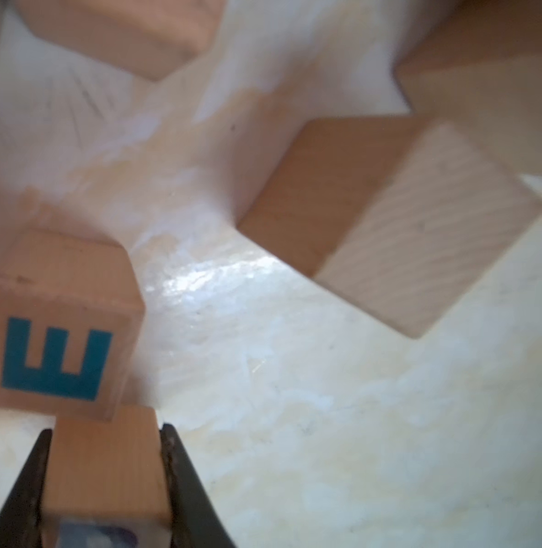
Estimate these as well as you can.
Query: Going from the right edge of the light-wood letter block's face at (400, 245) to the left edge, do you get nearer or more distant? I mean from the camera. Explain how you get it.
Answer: Normal (right, down, forward): [0.44, 0.43, -0.79]
Result: nearer
